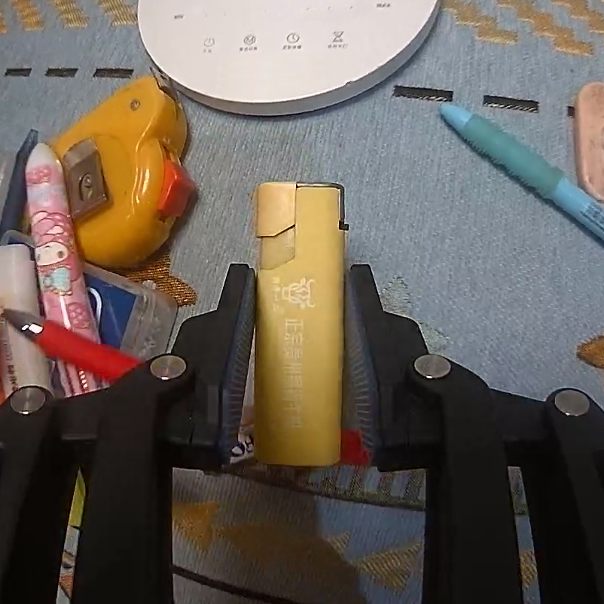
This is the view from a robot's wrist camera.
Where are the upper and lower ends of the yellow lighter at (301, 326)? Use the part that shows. (304, 182) and (297, 468)
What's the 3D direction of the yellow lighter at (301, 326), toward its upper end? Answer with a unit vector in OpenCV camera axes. x=0.02, y=-1.00, z=0.03
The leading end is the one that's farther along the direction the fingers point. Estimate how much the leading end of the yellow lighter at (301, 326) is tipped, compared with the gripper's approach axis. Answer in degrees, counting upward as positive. 56
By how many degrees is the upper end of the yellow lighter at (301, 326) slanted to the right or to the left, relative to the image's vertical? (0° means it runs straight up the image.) 1° to the right.
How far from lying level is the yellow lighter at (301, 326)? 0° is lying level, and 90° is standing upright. 2°.
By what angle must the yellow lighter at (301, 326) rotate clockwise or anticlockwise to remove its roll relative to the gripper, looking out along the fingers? Turn it 2° anticlockwise.
